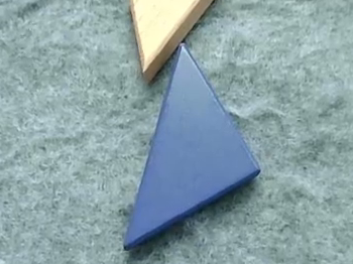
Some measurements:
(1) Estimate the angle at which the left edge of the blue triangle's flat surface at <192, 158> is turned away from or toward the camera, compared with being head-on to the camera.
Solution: 3 degrees away
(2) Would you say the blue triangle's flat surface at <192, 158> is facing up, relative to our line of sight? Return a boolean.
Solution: true
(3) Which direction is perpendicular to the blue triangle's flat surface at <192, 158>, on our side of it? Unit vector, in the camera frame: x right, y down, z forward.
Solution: [-0.09, -0.39, -0.92]
